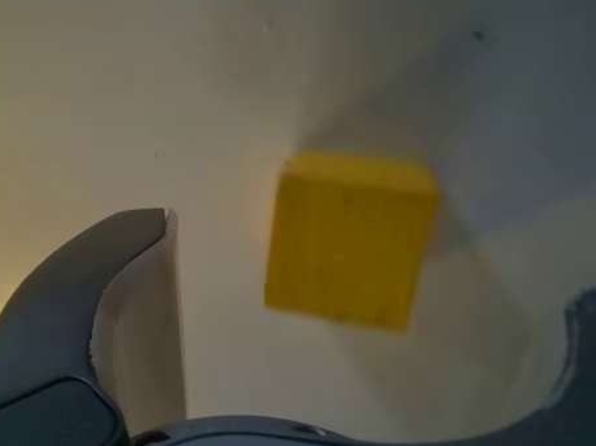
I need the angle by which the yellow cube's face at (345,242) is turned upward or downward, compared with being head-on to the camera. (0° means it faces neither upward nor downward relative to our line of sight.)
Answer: down by 19 degrees
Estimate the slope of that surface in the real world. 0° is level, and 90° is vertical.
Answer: 2 degrees
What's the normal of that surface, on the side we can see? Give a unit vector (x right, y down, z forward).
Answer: [-0.08, 0.29, -0.95]
